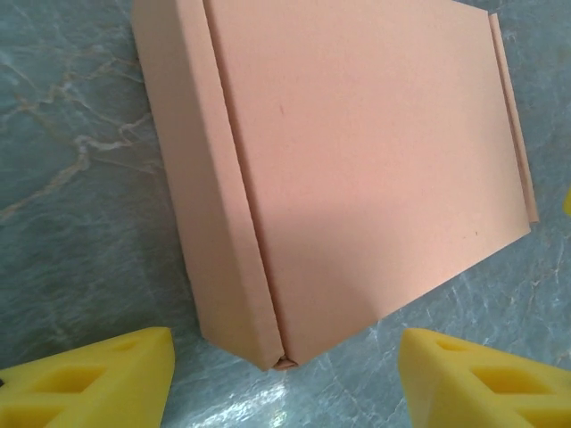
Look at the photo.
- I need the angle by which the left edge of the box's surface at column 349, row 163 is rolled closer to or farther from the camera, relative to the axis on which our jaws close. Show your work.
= Normal (right, down, forward): (0.56, -0.11, -0.82)
Line between the fingertips: (1.00, -0.02, -0.01)
Result: 35 degrees closer to the camera
